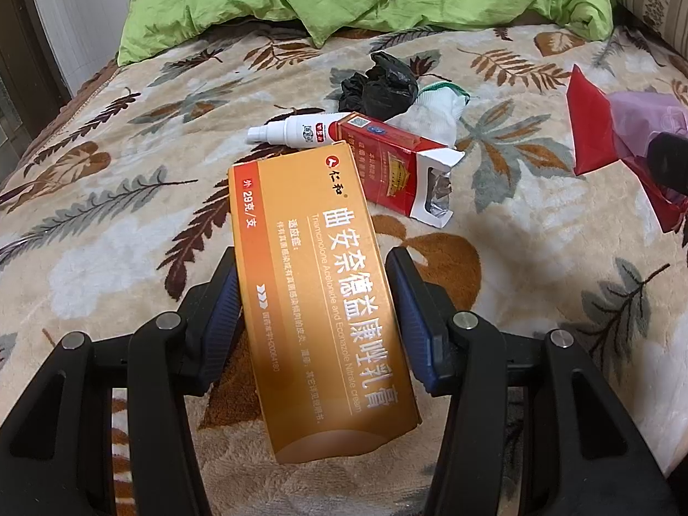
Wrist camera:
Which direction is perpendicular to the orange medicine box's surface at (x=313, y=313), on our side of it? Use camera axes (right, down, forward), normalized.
[0.04, -0.27, -0.96]
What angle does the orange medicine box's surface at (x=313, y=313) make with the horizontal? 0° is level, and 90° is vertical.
22°
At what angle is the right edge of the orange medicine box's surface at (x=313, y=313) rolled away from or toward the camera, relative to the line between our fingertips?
toward the camera by 3°
